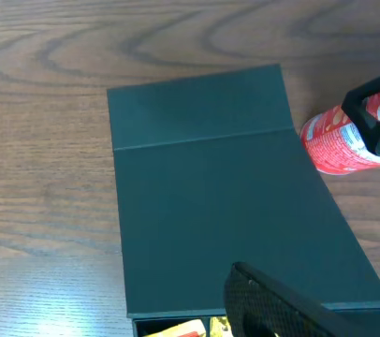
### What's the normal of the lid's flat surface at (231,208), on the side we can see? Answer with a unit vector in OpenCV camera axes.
[0.09, -0.56, -0.82]

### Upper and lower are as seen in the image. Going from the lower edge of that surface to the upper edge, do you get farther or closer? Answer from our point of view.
Farther

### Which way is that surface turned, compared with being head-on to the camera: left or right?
Right

